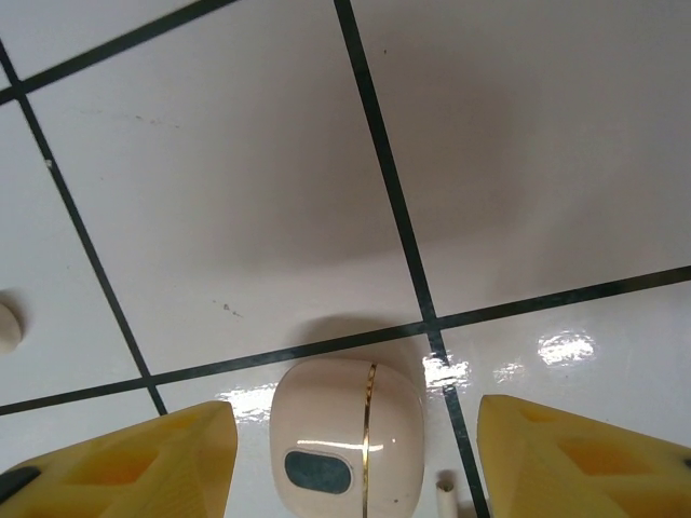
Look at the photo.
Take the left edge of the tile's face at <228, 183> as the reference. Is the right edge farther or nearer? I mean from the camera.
nearer
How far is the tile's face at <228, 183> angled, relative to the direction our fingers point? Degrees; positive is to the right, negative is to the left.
-10
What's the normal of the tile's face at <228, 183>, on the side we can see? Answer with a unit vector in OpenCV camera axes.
[-0.18, 0.27, -0.95]
